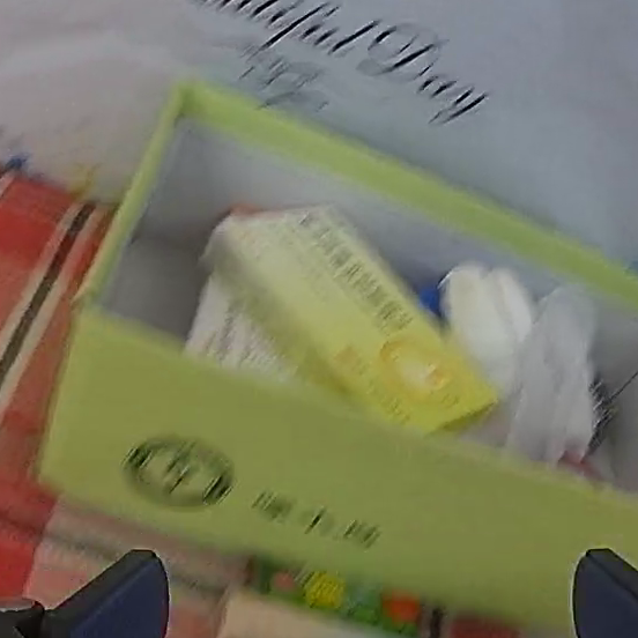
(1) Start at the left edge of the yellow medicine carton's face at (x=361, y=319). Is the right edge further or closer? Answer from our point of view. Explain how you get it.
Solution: Normal (right, down, forward): [0.40, -0.68, -0.61]
Result: further
